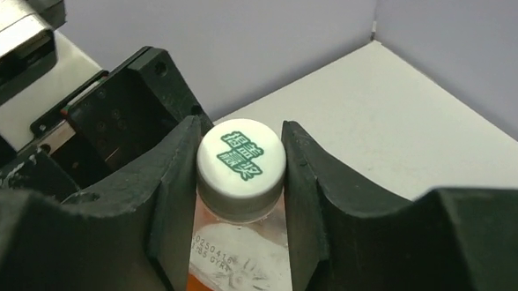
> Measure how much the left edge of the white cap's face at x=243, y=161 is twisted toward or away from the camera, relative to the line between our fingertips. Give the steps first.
Normal (right, down, forward): [0.01, -0.51, -0.86]
Line between the fingertips: [1.00, 0.00, 0.03]
Result: 1° away
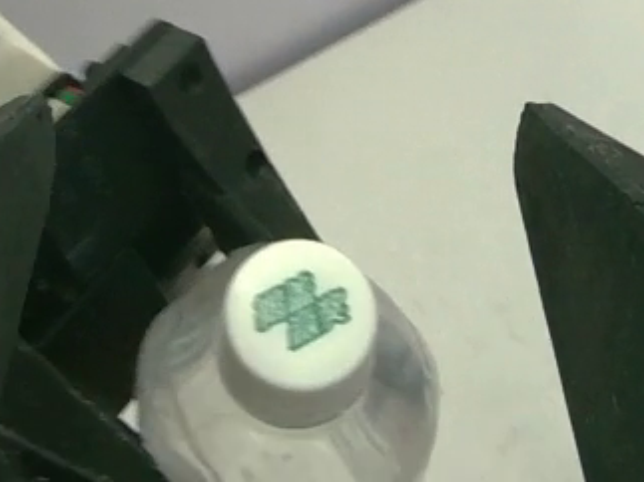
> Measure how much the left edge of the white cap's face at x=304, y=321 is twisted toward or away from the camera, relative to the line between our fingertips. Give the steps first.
Normal (right, down, forward): [0.08, -0.21, -0.97]
Line between the fingertips: [1.00, 0.00, 0.03]
Result: 3° toward
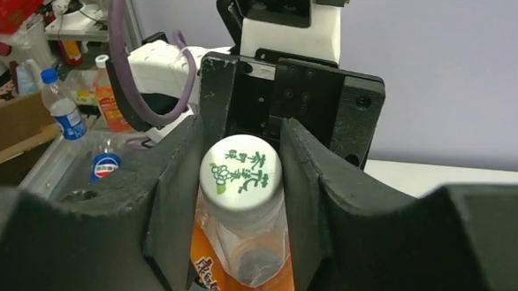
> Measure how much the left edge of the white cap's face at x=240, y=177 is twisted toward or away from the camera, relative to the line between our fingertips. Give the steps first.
Normal (right, down, forward): [-0.10, -0.38, -0.92]
Line between the fingertips: [1.00, 0.00, 0.03]
Result: 7° away
